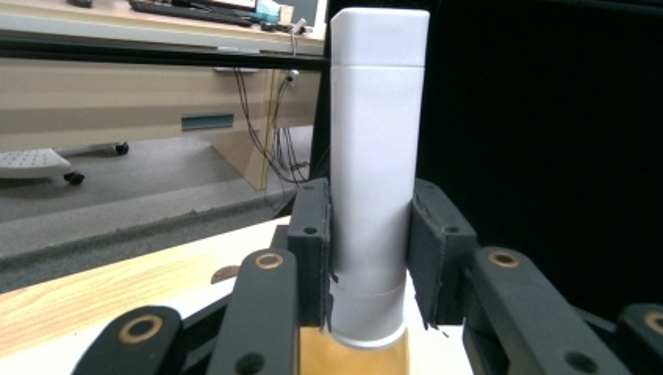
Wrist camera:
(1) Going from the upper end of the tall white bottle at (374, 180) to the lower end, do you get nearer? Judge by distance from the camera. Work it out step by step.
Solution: Ends: lower (367, 348); upper (380, 7)
Axis, upper to lower (right, down, forward): [0.00, 0.96, 0.28]
Result: Nope
